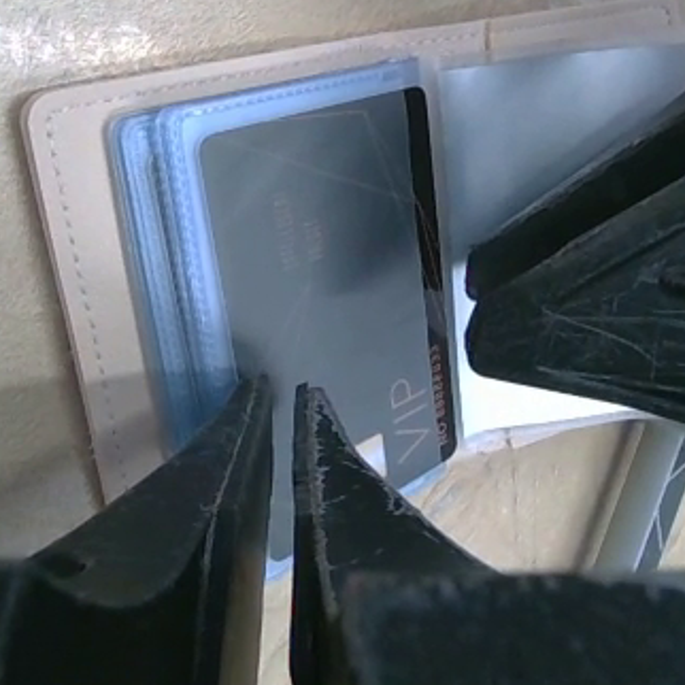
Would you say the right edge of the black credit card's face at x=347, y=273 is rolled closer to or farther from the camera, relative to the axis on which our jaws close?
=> Farther from the camera.
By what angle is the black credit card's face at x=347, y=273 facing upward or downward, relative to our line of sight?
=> 12 degrees downward.
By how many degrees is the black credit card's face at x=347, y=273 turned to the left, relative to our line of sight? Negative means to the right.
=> -41
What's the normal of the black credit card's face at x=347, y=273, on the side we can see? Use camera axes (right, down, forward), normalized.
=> [0.64, 0.22, -0.74]
